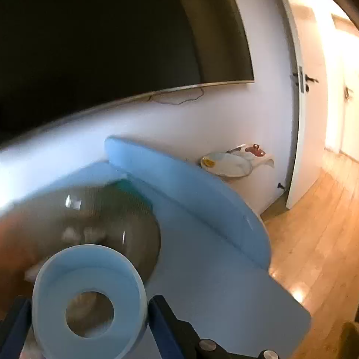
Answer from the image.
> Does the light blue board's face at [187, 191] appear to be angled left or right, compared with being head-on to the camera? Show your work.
Normal (right, down, forward): [-0.73, 0.36, -0.59]
Result: Left
